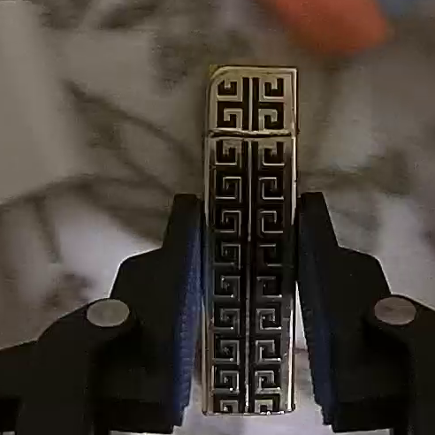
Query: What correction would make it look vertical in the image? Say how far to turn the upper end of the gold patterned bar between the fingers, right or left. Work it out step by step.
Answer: Ends: upper <252, 66>; lower <247, 414>
Result: turn it 1 degree left
